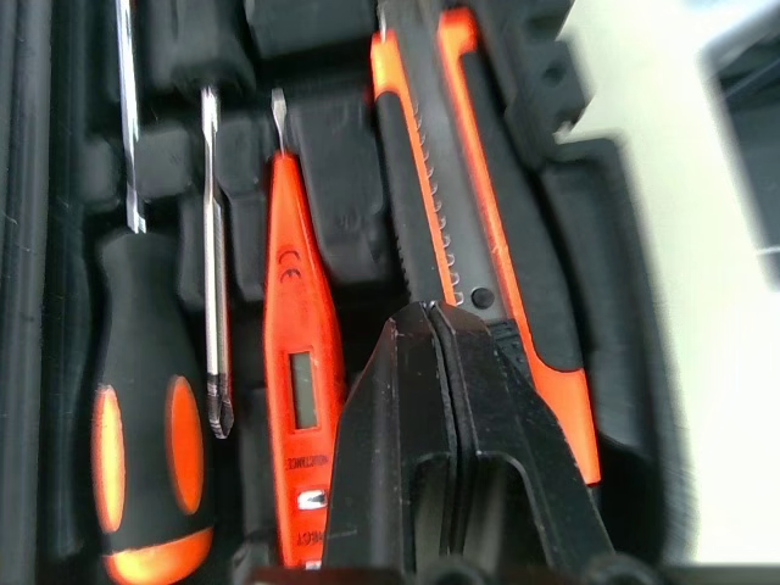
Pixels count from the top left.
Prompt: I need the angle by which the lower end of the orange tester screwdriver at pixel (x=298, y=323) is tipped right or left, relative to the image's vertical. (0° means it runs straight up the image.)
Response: 3 degrees right

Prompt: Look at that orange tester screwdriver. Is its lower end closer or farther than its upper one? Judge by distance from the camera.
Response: Closer

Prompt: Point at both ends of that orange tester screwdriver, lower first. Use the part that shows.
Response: (x=314, y=567) and (x=285, y=89)

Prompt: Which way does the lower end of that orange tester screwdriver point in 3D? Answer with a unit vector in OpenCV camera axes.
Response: (0.10, 0.96, -0.24)

